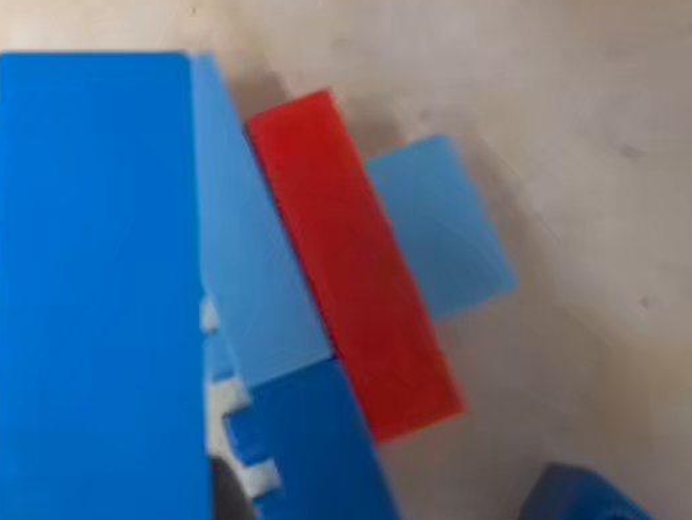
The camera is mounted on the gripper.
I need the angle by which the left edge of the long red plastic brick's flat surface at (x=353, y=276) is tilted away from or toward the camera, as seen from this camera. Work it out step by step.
Normal (right, down, forward): [0.18, -0.13, -0.97]
Result: Toward by 11 degrees

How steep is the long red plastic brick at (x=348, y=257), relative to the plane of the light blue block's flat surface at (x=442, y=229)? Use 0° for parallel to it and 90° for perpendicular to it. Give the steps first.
Ends: lower (x=421, y=429); upper (x=283, y=104)
Axis, upper to lower (right, down, forward): [0.38, 0.92, -0.06]
Other normal: [0.19, -0.12, -0.97]
Result: 1 degree

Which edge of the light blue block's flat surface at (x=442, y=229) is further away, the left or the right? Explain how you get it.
Normal (right, down, forward): [0.19, -0.12, -0.97]
Result: Right

